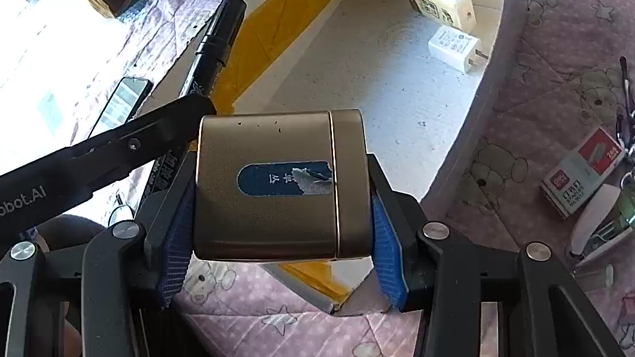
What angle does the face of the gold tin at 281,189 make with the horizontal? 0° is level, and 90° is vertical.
23 deg.
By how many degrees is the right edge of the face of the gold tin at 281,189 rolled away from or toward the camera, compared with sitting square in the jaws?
Toward by 5 deg.
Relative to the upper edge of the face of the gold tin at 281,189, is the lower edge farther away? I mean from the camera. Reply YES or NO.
NO
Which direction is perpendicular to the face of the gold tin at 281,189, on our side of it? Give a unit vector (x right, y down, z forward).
(0.01, -0.25, -0.97)
